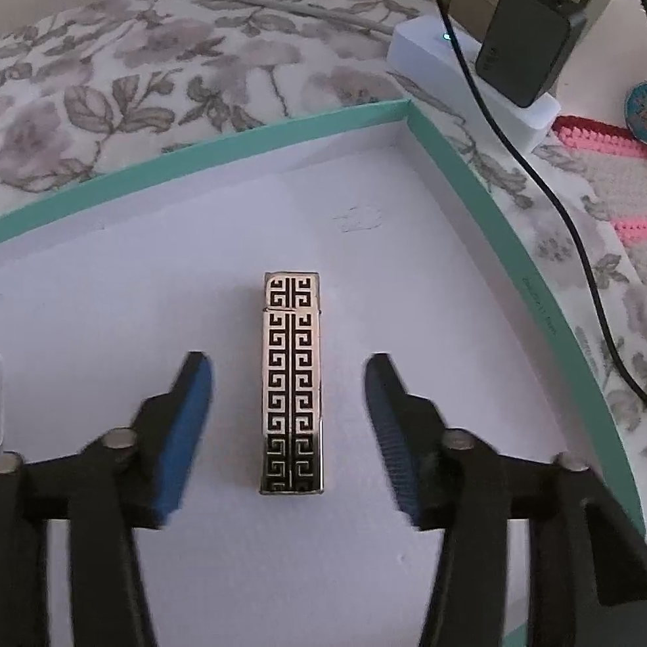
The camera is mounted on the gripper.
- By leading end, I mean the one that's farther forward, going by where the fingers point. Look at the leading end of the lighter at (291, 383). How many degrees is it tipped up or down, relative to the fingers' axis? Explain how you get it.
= Ends: upper (289, 271); lower (294, 495)
Axis, lower to upper (right, down, forward): [-0.06, -0.95, 0.32]
Fingers: [-0.09, -0.41, 0.91]
Result: up by 47 deg
